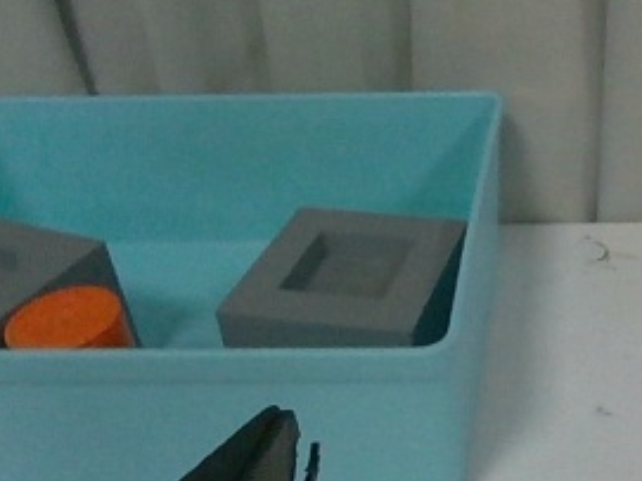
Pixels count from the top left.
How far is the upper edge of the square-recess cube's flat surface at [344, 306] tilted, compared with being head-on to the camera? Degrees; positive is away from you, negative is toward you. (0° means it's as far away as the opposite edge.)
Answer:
52
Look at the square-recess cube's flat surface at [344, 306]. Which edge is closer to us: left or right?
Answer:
Right
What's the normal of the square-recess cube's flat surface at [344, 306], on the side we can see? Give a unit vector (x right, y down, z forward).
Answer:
x=-0.16, y=-0.82, z=-0.55
